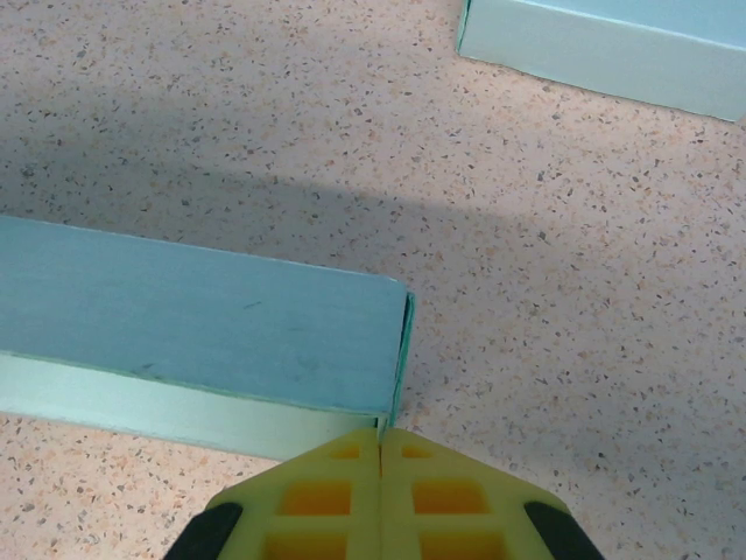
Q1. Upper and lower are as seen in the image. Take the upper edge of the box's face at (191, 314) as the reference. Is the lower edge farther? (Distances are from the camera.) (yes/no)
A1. no

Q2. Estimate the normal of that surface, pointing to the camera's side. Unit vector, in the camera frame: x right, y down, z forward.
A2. [0.09, -0.72, -0.68]

